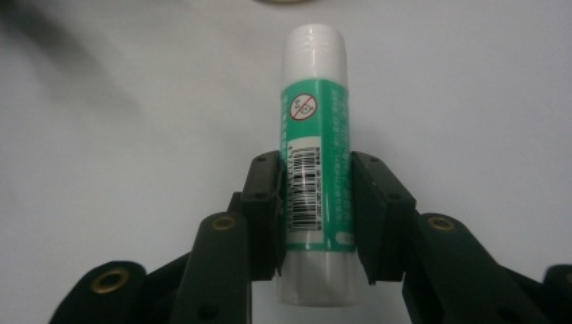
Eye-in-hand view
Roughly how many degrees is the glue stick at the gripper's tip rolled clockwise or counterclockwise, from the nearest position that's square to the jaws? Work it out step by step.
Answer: Ends: upper x=310, y=24; lower x=324, y=306
Axis, lower to upper (right, down, forward): x=-0.01, y=-0.94, z=0.35
Fingers: x=-0.01, y=-0.31, z=0.95
Result: 1° CCW.
